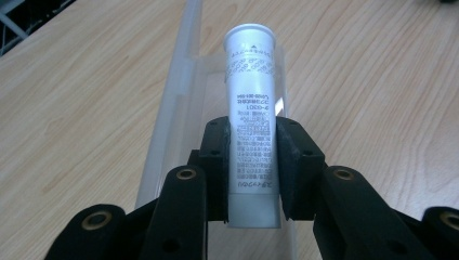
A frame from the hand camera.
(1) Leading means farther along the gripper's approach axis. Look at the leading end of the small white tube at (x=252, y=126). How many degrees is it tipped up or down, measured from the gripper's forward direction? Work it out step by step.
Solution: Ends: upper (x=250, y=23); lower (x=254, y=227)
Axis, lower to upper (right, down, forward): x=0.01, y=-0.96, z=0.27
Fingers: x=0.00, y=-0.32, z=0.95
Result: 56 deg up
